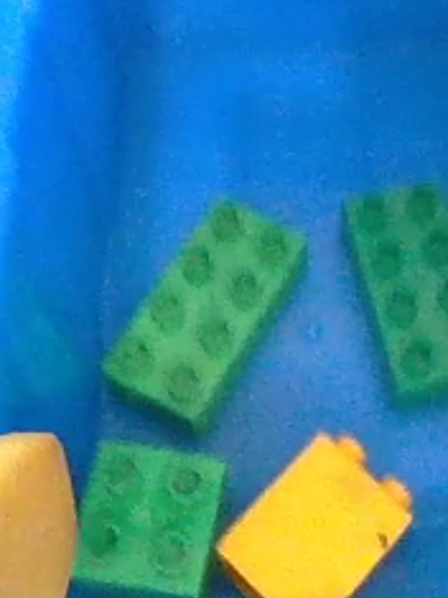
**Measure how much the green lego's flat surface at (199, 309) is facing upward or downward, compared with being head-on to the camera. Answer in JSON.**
{"direction": "up", "degrees": 24}

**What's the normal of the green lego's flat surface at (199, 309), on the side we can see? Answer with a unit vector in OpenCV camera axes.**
[-0.01, -0.41, -0.91]

